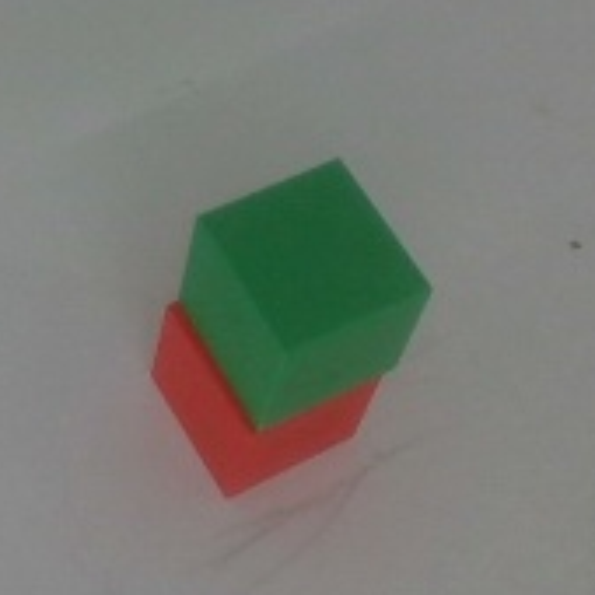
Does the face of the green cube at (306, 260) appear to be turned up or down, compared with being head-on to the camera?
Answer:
Up
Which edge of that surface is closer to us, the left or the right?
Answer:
Left
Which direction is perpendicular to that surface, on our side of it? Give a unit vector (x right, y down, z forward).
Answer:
x=0.17, y=-0.37, z=-0.91
